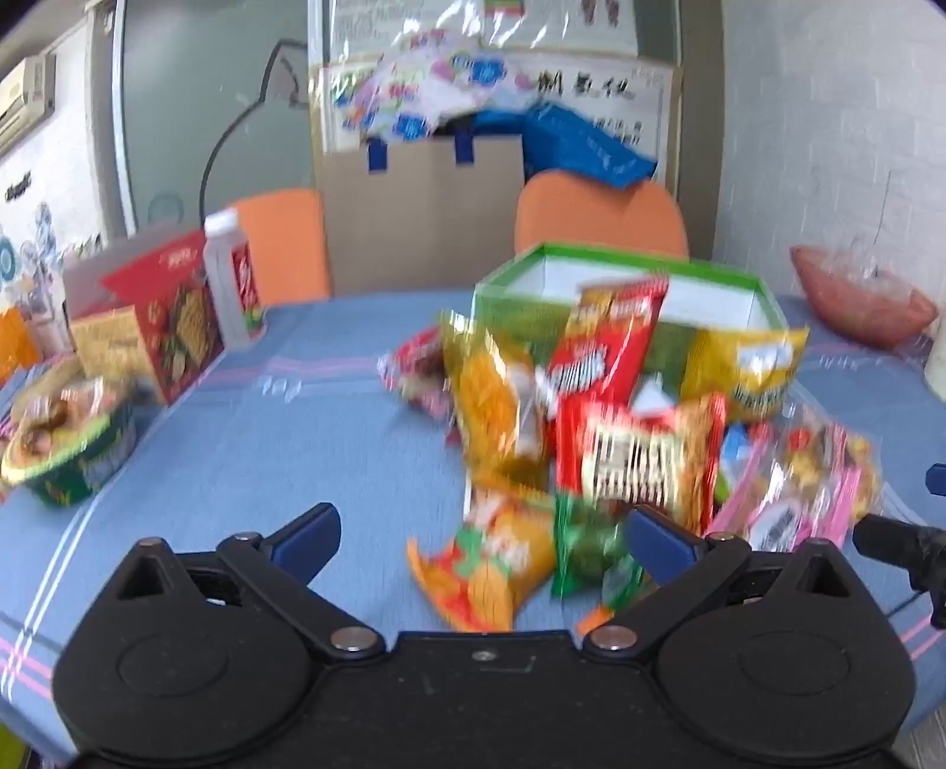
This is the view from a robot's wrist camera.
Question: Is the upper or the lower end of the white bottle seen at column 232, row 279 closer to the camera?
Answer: upper

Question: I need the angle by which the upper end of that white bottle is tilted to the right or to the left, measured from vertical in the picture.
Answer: 11 deg left

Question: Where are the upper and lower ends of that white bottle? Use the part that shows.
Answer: column 220, row 210 and column 247, row 347

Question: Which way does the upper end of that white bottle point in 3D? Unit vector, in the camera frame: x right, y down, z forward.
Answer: (-0.06, -0.89, -0.45)

